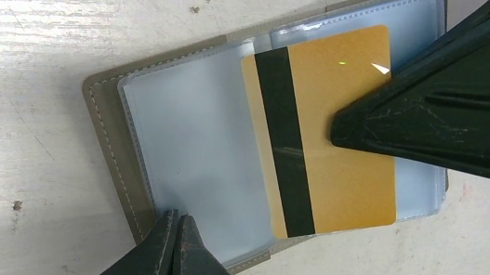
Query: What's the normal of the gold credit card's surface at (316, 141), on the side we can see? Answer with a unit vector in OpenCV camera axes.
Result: [-0.03, 0.22, -0.98]
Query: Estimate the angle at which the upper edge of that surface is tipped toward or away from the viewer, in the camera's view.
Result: 14 deg toward the viewer
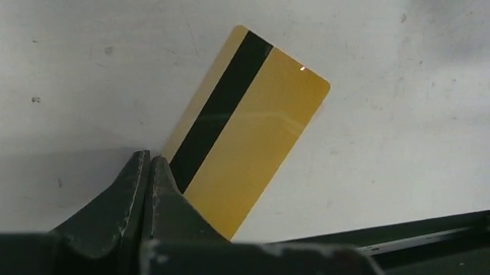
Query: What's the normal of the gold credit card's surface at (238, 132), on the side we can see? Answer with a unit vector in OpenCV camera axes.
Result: [0.46, 0.39, -0.79]
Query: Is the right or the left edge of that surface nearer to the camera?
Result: the left edge
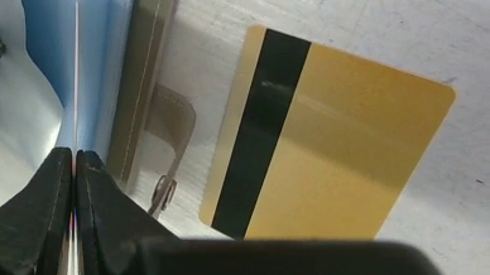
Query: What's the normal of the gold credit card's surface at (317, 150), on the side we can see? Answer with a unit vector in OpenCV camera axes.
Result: [-0.36, 0.50, -0.79]
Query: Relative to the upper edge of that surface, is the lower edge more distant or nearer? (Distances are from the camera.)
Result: more distant
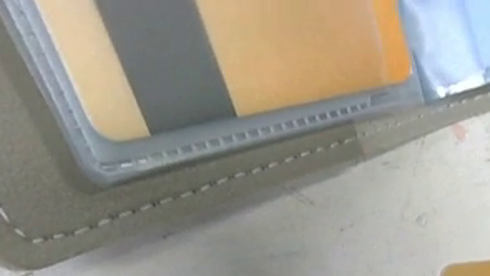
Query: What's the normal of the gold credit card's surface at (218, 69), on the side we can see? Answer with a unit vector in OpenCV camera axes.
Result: [0.48, -0.13, -0.87]
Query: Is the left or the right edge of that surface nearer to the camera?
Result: the left edge
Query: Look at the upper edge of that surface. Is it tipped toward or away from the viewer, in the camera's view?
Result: away from the viewer
